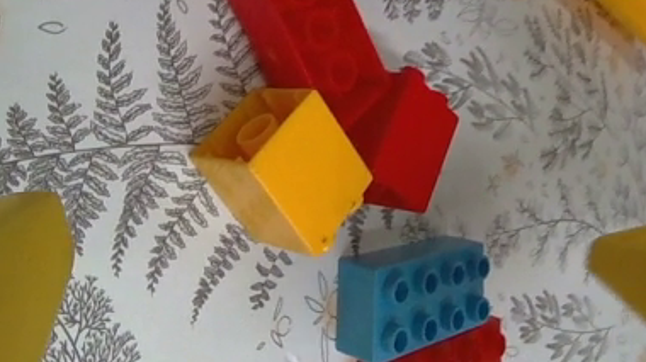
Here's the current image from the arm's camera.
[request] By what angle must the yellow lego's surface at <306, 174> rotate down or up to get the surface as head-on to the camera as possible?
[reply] turn it 7 deg up
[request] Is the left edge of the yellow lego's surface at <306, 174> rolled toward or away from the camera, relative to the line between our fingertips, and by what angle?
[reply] 47 deg toward the camera
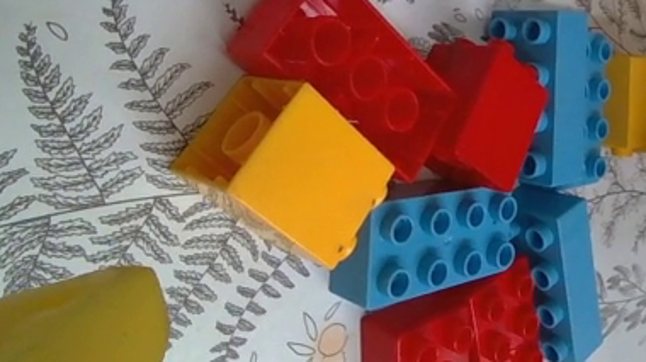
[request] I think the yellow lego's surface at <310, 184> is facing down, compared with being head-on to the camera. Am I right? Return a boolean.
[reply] true
